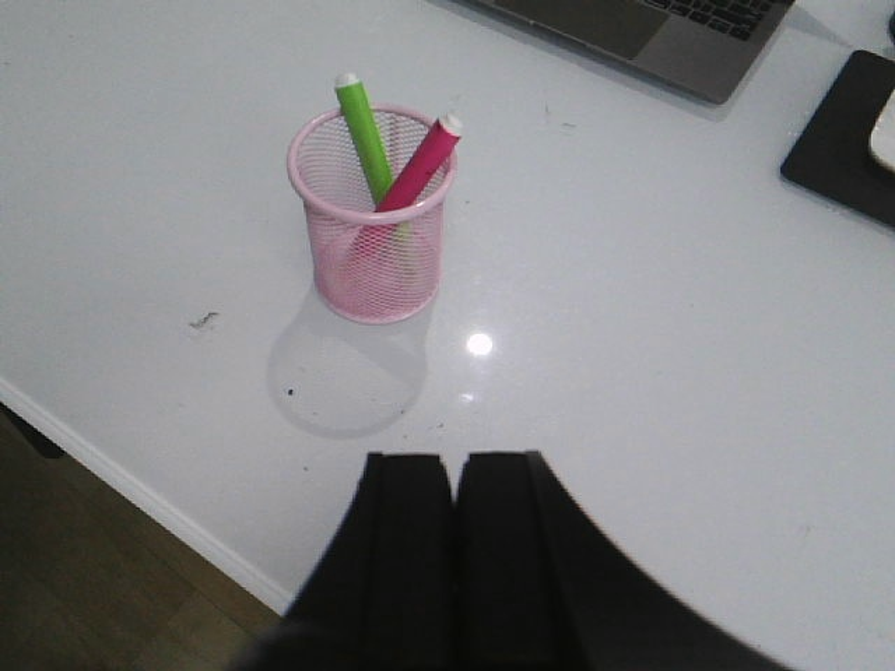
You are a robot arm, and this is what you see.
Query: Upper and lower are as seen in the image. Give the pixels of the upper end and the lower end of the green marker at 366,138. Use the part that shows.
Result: 344,73 and 387,199
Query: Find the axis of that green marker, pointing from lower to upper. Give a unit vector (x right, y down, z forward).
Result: [-0.25, -0.77, -0.59]
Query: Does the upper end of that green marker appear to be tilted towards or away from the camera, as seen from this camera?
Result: Towards
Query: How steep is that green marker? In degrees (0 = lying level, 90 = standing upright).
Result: 64°
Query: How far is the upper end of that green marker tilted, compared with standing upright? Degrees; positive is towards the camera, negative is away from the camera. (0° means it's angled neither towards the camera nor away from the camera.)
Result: -21
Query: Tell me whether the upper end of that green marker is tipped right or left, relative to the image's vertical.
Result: Left
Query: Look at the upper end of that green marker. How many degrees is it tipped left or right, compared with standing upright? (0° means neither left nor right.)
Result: 16° left
